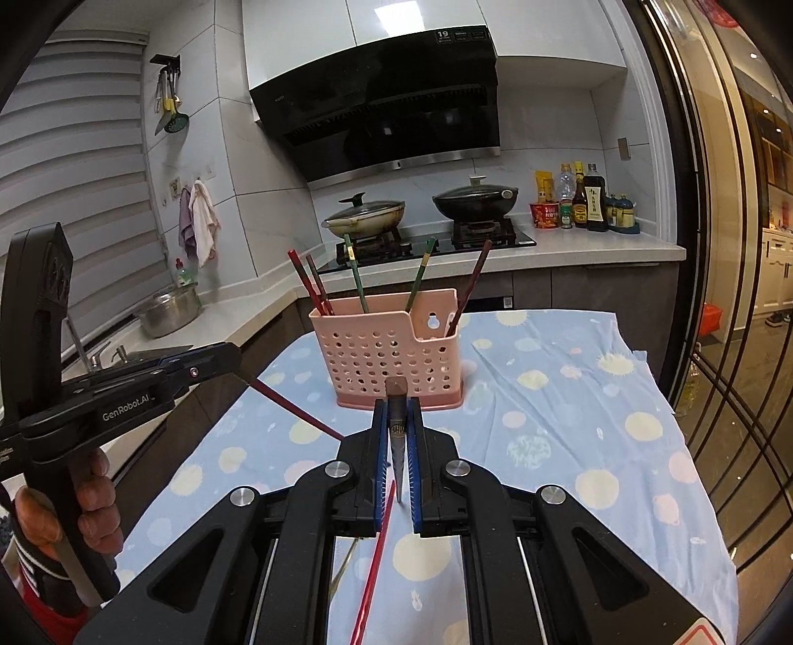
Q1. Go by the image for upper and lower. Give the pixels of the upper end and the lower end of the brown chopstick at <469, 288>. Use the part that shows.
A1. <490, 239> and <447, 337>

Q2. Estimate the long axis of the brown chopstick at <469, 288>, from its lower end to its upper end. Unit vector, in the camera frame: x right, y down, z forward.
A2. x=0.36, y=-0.90, z=-0.24

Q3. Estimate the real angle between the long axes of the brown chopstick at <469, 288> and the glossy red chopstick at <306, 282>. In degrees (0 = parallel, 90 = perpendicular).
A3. 45 degrees.

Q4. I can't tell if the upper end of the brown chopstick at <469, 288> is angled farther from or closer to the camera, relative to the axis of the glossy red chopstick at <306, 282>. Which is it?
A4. Farther.

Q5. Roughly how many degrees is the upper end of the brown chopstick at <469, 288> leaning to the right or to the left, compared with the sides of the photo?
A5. Right by 23 degrees.

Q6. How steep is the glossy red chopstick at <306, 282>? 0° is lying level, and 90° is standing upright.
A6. 71 degrees.

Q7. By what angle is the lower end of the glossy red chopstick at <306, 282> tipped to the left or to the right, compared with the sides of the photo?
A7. Right by 27 degrees.

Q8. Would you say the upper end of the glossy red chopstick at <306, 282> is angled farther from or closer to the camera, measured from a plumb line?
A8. Closer.

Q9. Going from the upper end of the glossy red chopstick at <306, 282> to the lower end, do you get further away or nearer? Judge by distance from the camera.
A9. Further away.

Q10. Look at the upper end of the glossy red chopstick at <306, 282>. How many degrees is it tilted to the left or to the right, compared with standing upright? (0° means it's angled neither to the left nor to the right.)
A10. Left by 10 degrees.

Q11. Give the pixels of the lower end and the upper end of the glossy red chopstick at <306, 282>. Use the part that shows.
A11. <323, 315> and <290, 249>

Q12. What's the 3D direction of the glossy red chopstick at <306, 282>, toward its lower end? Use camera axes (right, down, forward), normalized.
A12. x=0.23, y=0.70, z=0.67

